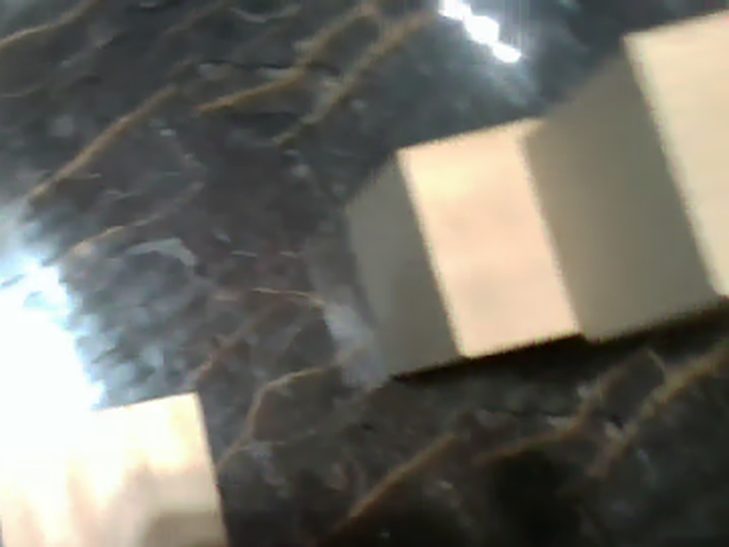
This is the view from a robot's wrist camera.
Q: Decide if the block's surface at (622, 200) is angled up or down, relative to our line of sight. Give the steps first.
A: Normal (right, down, forward): x=-0.93, y=0.23, z=-0.30
Result: Down
